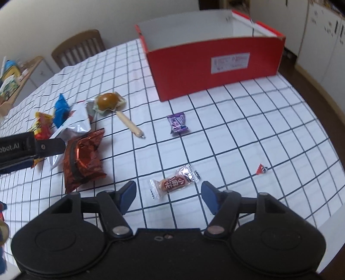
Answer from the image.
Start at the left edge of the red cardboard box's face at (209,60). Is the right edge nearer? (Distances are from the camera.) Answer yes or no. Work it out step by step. Normal (right, down, forward): x=0.25, y=0.83, z=-0.50
Result: No.
